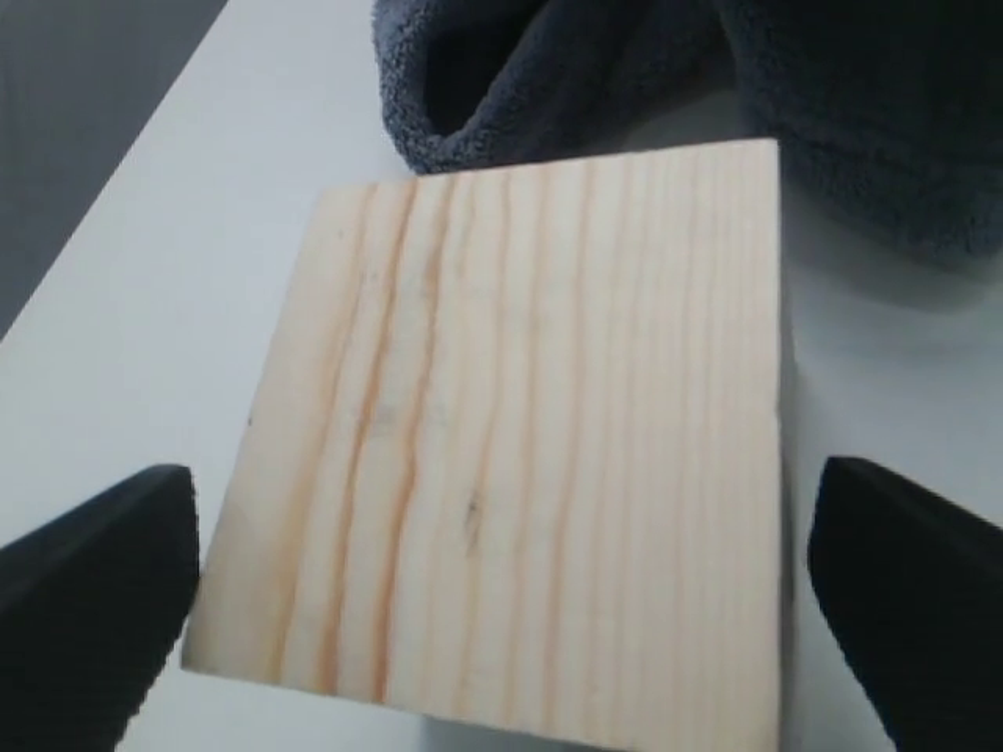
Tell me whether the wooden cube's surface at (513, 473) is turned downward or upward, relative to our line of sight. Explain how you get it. Normal (right, down, forward): (-0.34, -0.38, -0.86)
Result: up
